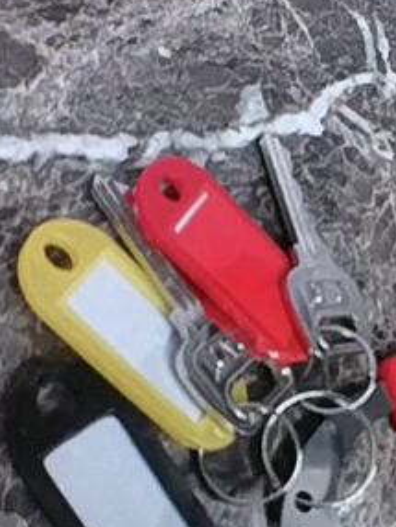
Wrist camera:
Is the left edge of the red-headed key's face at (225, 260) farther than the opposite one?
No.

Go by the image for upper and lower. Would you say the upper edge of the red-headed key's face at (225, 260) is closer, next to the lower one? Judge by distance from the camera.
No.

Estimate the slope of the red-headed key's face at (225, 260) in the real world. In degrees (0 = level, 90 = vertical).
6 degrees.

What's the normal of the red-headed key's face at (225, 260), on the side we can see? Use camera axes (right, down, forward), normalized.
x=0.53, y=-0.41, z=-0.74

